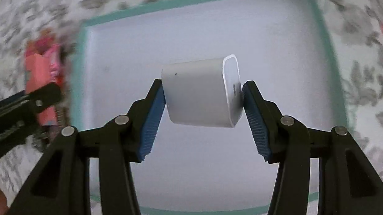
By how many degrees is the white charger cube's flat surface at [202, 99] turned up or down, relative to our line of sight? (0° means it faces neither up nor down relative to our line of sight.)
25 degrees down.

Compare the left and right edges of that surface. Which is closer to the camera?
Right.

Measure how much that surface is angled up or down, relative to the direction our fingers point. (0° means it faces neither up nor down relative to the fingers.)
10 degrees up.

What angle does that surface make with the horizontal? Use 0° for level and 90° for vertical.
31 degrees.

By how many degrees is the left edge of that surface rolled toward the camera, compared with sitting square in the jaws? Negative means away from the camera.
-23

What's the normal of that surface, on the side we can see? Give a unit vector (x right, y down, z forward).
[-0.43, 0.41, -0.80]

